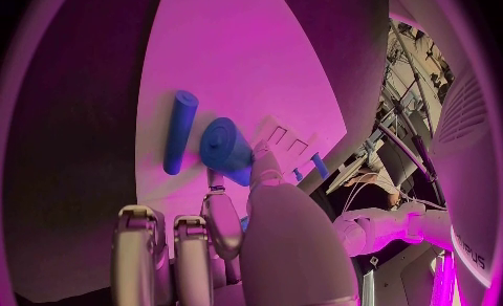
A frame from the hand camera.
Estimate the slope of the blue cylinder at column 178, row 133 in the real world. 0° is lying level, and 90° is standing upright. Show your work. Ends: upper column 189, row 92; lower column 169, row 174
Axis, lower to upper (right, down, forward): [0.54, -0.70, -0.47]
Up: [0.49, 0.70, -0.52]
Result: 1°
